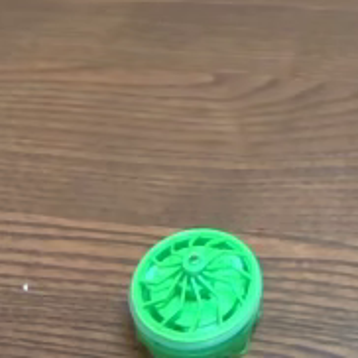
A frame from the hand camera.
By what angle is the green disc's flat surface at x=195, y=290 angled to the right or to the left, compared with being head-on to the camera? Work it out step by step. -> Normal (right, down, forward): (-0.07, -0.68, -0.73)
Result: 4 deg left.
